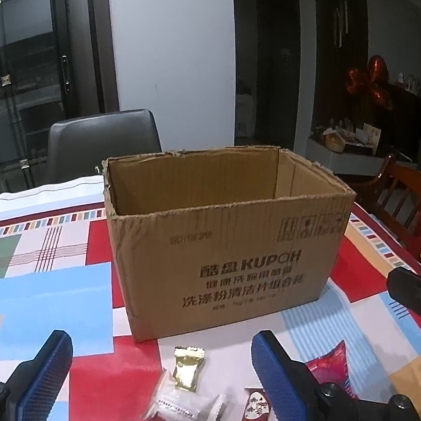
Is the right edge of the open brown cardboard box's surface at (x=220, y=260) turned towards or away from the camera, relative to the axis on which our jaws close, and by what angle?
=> Away from the camera by 10°
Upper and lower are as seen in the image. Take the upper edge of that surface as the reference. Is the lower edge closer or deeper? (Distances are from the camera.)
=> Deeper
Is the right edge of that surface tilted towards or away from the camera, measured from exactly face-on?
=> Away from the camera
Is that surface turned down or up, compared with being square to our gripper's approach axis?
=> Down
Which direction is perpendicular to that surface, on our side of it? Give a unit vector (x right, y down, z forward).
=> [0.32, 0.48, -0.82]
